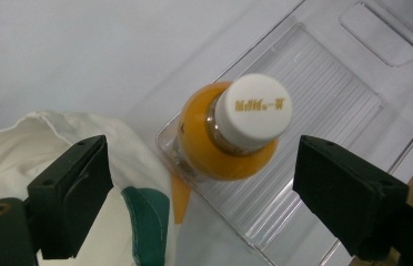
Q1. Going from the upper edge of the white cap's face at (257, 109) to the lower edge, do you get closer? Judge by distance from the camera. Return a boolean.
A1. True

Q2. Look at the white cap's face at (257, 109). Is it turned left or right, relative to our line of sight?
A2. Right.

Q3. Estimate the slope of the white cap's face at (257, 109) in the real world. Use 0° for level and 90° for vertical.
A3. 3 deg.

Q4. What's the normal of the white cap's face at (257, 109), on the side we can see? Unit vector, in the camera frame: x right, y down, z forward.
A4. x=0.19, y=-0.16, z=-0.97

